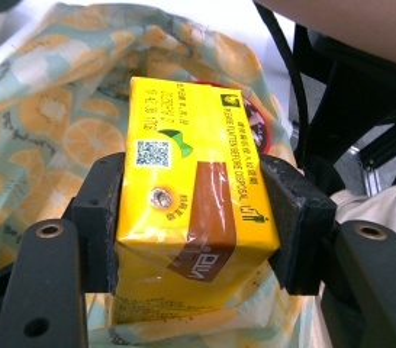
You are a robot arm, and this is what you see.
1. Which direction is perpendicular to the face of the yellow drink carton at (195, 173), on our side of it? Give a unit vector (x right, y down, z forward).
(0.22, -0.60, -0.77)
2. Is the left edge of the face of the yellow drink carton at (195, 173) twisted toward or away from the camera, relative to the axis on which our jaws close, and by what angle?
toward by 7°
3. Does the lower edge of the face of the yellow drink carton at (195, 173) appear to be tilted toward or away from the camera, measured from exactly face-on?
toward
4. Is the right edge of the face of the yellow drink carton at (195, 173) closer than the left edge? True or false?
false
